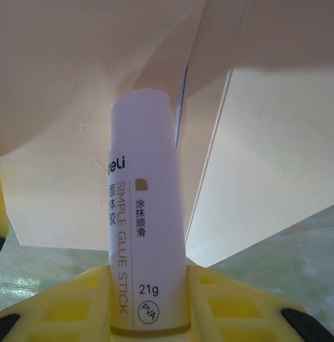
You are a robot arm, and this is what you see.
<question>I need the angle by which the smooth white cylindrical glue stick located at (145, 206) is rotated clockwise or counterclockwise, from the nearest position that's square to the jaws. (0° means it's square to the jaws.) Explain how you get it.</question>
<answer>Ends: upper (142, 89); lower (147, 335)
Axis, lower to upper (right, down, forward): x=-0.04, y=-0.96, z=0.29
Fingers: x=-0.07, y=-0.42, z=0.91
Result: 0 degrees</answer>
